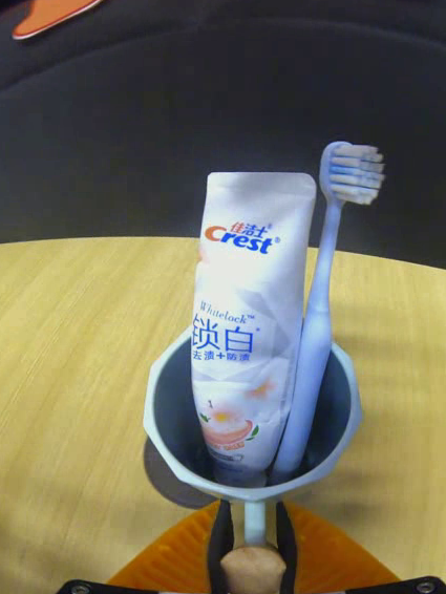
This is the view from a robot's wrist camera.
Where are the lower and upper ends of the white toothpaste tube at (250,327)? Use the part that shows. (240,486) and (260,170)
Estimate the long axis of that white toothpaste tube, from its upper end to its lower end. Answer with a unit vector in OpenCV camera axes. [-0.02, 0.97, 0.23]
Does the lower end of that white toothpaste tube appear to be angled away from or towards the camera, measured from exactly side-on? away from the camera
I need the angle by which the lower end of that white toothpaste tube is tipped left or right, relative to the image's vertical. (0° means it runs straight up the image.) 4 degrees left
